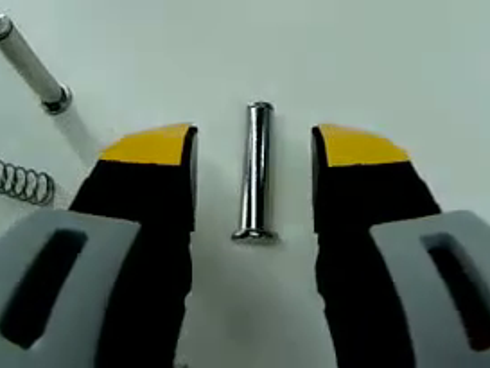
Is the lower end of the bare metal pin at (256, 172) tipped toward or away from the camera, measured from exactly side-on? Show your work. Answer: Ends: lower (252, 241); upper (259, 102)
Axis, upper to lower (right, down, forward): (-0.06, 0.94, -0.33)
Result: toward
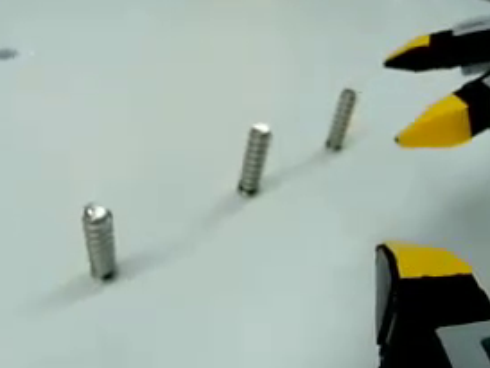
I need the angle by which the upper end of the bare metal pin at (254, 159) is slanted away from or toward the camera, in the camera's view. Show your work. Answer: Ends: upper (262, 123); lower (247, 195)
Axis, lower to upper (right, down, forward): (0.15, -0.74, -0.66)
Result: toward by 38°
